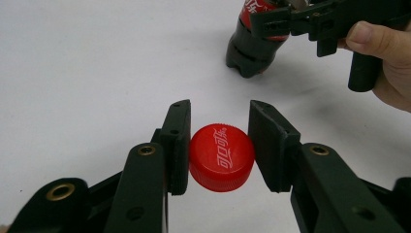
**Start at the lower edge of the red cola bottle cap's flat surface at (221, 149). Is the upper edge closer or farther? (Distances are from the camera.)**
Farther.

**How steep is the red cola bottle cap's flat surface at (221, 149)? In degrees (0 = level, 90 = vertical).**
12°.

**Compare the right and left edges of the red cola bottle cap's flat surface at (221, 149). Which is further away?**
Right.

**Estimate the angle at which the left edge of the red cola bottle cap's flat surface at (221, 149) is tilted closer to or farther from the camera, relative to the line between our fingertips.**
Closer by 5°.

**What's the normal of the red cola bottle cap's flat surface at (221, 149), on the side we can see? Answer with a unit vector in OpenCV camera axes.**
(0.09, -0.63, -0.77)

